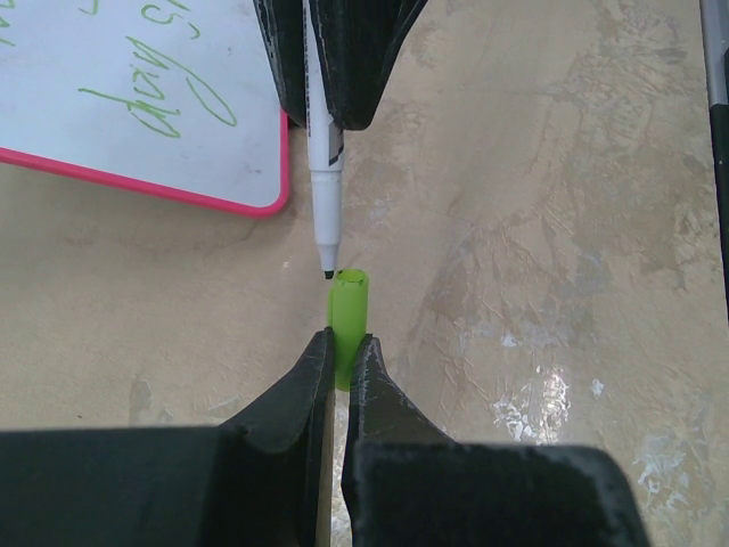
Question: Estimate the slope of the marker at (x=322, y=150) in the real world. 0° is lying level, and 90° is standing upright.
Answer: 50°

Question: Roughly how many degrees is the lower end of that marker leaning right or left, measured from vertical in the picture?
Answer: 5° right

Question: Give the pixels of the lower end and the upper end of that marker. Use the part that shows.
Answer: (x=334, y=278) and (x=309, y=0)

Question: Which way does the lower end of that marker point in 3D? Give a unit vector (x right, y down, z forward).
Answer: (0.06, 0.94, 0.34)

